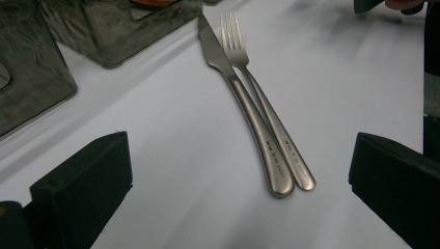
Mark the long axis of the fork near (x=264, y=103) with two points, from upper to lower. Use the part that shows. (x=217, y=17) and (x=311, y=189)
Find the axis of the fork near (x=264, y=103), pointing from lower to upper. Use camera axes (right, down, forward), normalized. [-0.27, -0.77, 0.58]
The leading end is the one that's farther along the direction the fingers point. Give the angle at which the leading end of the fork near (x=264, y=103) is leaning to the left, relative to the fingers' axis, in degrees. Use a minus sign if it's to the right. 19
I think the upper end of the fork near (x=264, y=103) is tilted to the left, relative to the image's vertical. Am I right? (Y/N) Y
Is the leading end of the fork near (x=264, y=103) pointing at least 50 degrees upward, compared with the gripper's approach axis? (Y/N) N
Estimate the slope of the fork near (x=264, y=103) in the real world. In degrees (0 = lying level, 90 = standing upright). 0 degrees.
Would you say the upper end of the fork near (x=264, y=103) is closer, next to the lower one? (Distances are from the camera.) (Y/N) N
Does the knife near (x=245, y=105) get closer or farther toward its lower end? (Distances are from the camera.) Closer.
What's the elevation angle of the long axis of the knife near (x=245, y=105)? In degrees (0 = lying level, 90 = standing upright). 0 degrees.
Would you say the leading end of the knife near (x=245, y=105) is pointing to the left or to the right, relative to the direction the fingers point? To the left.
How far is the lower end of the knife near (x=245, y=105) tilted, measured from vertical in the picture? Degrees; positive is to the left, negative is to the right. -30
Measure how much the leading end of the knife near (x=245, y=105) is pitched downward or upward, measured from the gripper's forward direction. 36 degrees upward.
